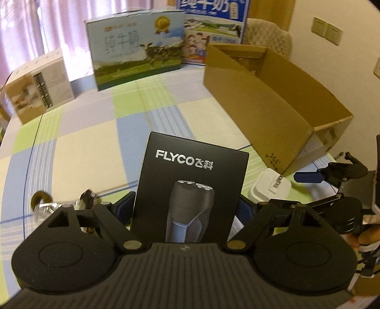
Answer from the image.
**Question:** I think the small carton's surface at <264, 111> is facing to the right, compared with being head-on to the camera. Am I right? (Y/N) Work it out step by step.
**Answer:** Normal (right, down, forward): [-0.93, 0.27, -0.26]
Result: N

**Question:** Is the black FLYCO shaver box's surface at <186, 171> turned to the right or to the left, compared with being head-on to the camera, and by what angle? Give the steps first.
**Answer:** Normal (right, down, forward): [0.02, -0.05, -1.00]
Result: 0 deg

